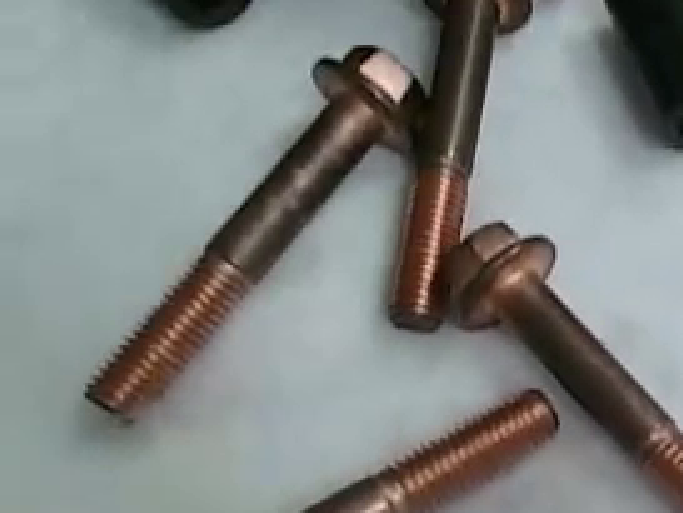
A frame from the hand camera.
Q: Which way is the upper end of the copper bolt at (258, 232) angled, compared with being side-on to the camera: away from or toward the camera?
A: away
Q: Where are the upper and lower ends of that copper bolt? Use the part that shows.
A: (401, 63) and (107, 411)
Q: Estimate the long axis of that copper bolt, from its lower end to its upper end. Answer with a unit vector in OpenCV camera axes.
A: (0.59, -0.78, 0.22)
